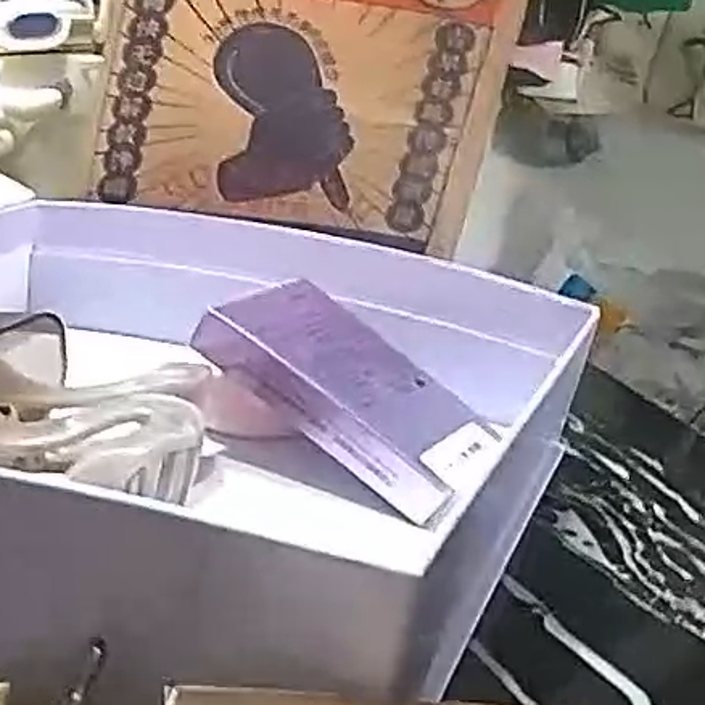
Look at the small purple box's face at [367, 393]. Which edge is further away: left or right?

Right

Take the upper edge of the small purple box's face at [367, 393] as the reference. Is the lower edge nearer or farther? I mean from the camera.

Nearer

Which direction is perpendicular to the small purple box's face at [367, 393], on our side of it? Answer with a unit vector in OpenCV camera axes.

x=0.43, y=-0.76, z=-0.48

